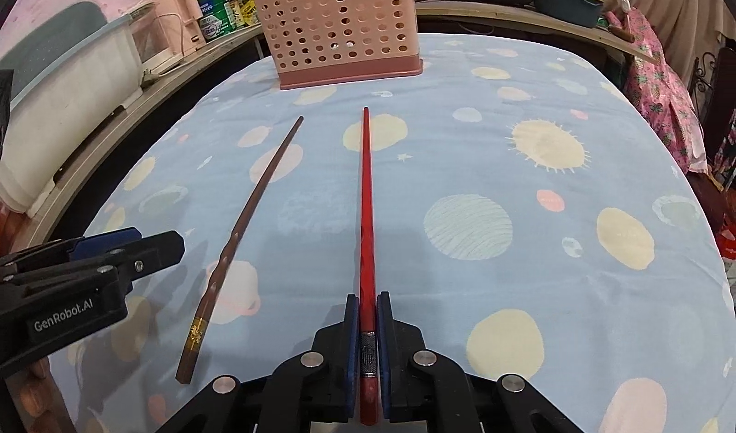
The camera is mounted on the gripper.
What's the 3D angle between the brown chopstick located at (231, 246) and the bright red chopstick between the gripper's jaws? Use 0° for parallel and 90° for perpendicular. 11°
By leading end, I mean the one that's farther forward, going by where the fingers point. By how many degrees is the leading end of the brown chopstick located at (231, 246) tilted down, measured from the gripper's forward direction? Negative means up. -39
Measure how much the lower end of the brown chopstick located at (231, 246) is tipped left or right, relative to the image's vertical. 24° left
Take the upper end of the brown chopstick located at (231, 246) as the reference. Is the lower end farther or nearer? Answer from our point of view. nearer
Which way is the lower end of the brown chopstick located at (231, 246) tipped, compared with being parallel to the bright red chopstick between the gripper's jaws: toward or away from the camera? away from the camera
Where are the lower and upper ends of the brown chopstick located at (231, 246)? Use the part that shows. (181, 383) and (302, 116)
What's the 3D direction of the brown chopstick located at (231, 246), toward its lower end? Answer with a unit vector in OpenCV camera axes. [-0.15, 0.76, -0.63]
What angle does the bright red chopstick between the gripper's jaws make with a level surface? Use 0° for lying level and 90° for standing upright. 4°
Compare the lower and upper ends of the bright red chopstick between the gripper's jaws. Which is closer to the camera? the lower end
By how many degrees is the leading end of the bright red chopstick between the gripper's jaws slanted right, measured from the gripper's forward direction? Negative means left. -1
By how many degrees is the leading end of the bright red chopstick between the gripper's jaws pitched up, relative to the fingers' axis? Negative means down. 33
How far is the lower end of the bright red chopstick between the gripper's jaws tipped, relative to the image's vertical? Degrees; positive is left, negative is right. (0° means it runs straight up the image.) -1
